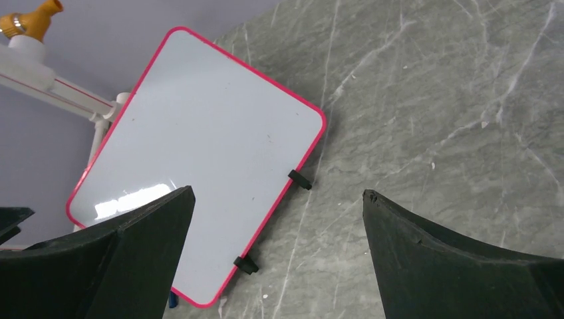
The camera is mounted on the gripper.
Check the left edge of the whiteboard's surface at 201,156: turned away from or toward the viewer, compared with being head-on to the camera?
away from the viewer
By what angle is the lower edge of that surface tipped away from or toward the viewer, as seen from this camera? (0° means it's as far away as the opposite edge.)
0 deg
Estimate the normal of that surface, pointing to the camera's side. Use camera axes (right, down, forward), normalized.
(-0.08, 0.01, -1.00)
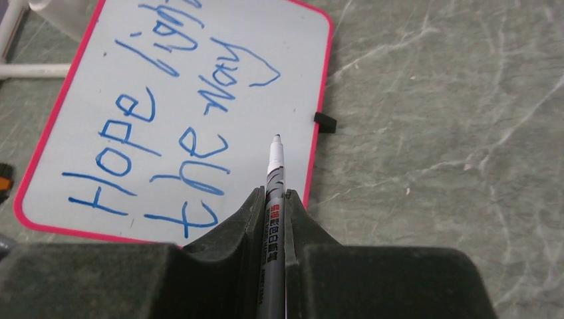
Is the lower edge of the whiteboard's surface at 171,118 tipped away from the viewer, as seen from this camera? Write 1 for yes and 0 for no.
0
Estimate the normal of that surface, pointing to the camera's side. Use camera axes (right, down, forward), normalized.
(0.28, -0.20, -0.94)
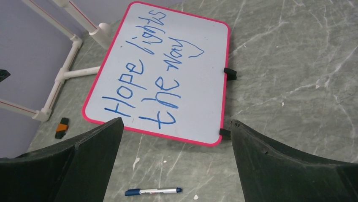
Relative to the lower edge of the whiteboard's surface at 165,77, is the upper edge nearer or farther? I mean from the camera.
farther
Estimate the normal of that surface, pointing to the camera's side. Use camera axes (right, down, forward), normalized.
(0.13, -0.41, -0.90)
